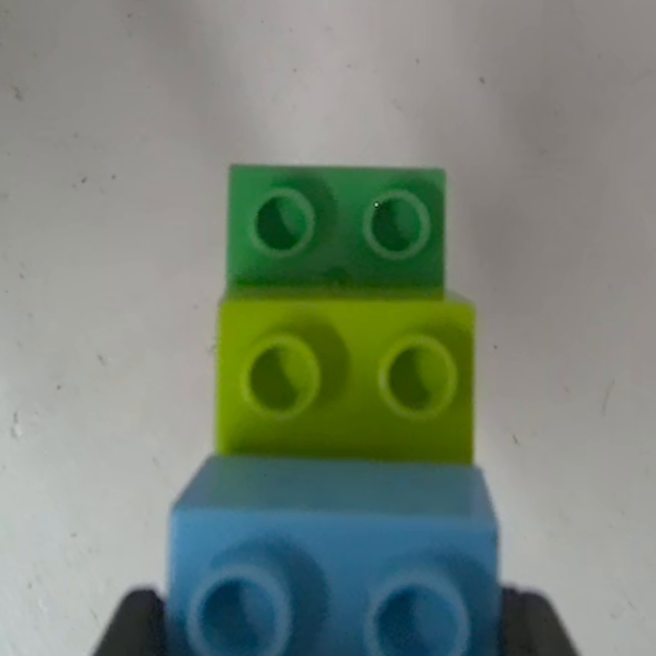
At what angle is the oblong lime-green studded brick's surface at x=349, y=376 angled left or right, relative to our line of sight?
Left by 2°
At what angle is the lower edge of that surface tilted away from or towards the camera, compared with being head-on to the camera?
Away by 12°
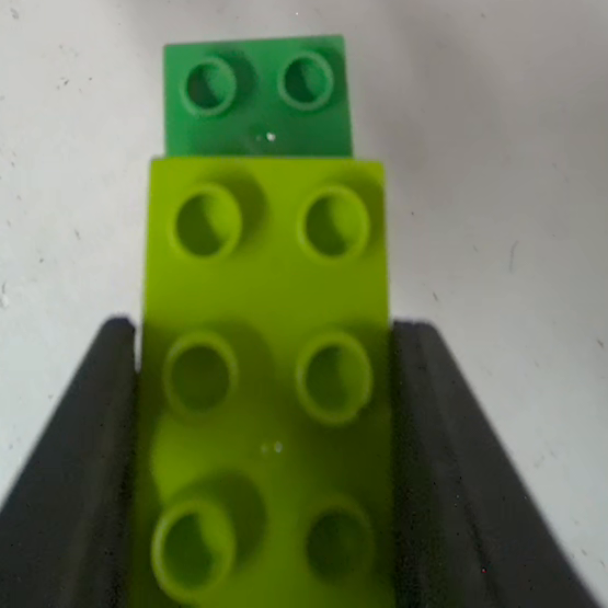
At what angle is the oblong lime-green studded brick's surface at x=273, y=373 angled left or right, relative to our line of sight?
Right by 5°
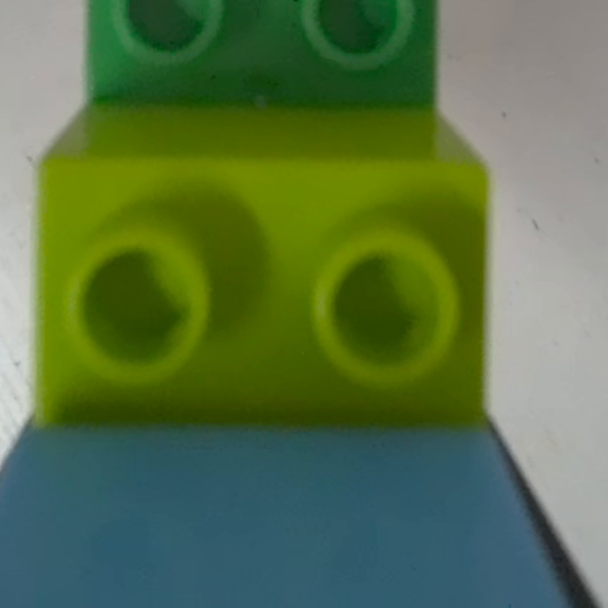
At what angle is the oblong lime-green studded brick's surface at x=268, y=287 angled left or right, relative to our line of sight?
Right by 5°
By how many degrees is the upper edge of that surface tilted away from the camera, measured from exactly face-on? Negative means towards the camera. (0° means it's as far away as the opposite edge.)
-18
